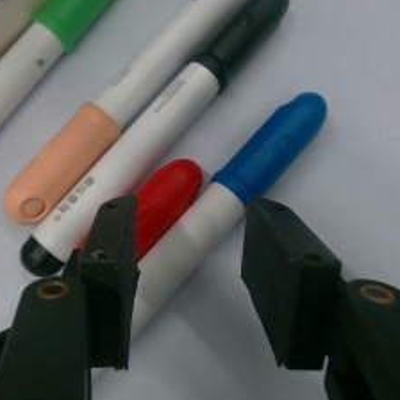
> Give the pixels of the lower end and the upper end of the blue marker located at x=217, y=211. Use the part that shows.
x=121, y=322 and x=317, y=94
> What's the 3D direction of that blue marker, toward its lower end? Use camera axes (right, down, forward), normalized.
[-0.64, 0.73, -0.23]
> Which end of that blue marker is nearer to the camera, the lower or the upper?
The lower end
